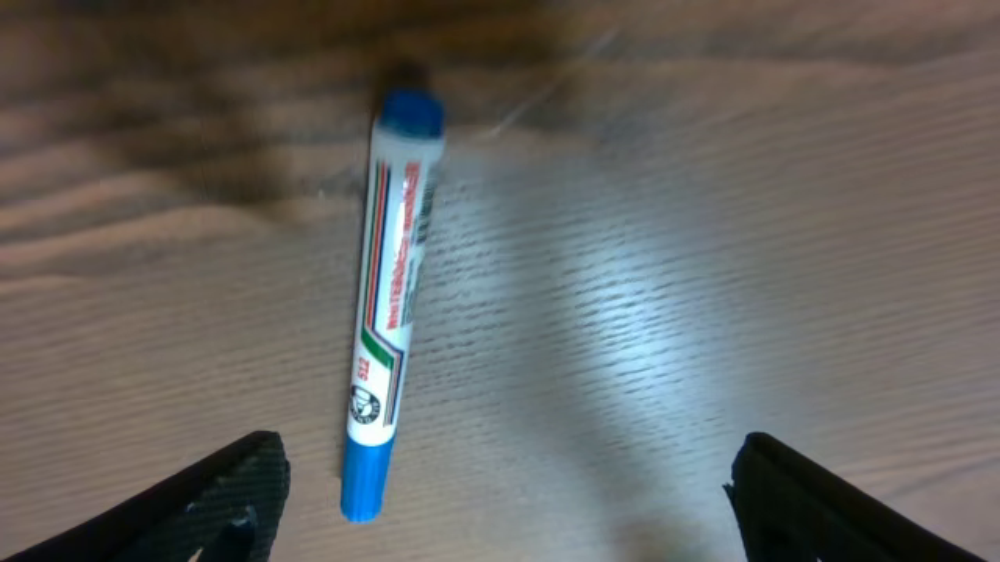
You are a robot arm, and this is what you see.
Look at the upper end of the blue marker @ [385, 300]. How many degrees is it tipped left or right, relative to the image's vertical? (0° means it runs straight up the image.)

6 deg right.

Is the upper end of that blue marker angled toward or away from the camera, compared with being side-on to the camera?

Toward the camera.

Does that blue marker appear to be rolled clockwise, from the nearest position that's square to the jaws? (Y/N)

Y

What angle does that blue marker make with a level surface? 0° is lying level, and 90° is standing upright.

1 deg.

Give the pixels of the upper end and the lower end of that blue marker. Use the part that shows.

[409, 89] and [361, 522]

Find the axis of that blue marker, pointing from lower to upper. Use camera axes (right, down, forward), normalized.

x=0.20, y=-0.87, z=-0.46

